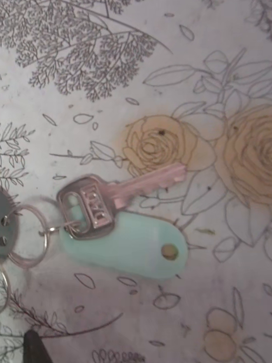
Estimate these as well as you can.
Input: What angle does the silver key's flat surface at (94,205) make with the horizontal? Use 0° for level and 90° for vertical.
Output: 1 degree
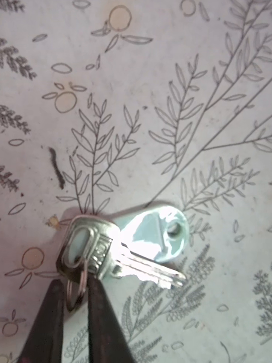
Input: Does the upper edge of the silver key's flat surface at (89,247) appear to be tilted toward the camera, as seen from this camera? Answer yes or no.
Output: yes
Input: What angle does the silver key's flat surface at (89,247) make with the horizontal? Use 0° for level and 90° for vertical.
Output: 6 degrees
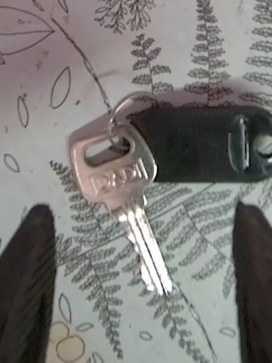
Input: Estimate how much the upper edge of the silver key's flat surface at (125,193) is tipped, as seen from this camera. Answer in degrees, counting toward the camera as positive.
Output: 34
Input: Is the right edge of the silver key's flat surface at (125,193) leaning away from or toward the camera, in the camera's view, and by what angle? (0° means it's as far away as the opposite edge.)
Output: toward the camera by 7 degrees
